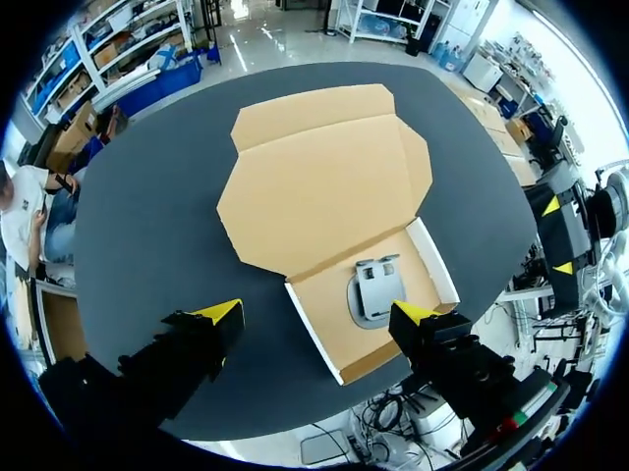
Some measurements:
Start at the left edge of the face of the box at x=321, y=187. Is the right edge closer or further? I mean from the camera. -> further
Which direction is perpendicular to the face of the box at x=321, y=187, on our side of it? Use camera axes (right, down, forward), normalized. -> (0.31, 0.30, -0.90)
